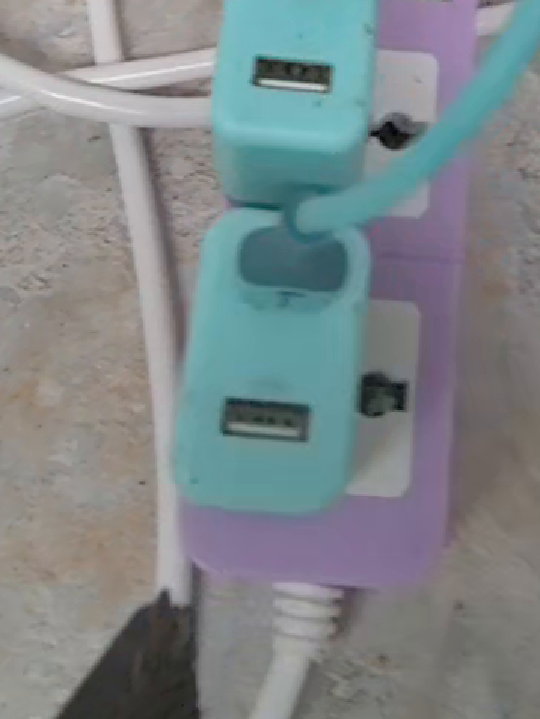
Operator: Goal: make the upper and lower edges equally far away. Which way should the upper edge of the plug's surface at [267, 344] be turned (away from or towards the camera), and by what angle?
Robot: Turn it 6 degrees towards the camera
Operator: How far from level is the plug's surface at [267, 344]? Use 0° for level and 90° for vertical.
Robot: 11 degrees
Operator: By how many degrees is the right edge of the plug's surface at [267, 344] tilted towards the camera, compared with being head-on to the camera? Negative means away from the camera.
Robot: 3
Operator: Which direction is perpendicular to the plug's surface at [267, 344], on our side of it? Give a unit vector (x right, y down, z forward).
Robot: [-0.05, -0.09, -0.99]
